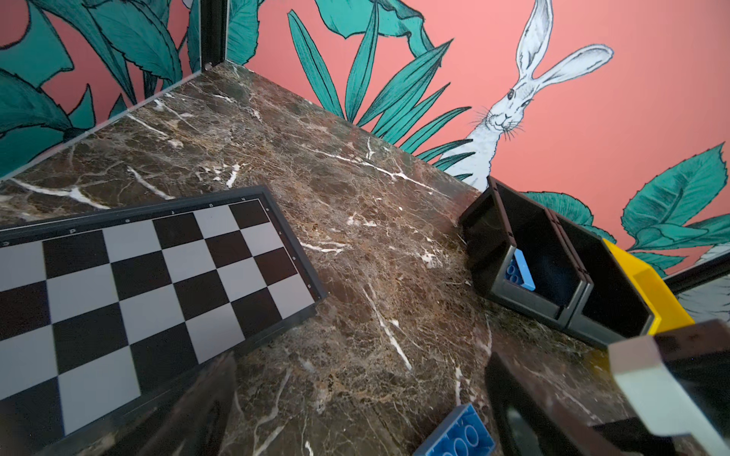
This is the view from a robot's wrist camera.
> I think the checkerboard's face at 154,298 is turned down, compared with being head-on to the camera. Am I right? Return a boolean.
False
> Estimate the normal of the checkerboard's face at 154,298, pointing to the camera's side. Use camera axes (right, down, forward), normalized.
(0.42, -0.62, -0.67)
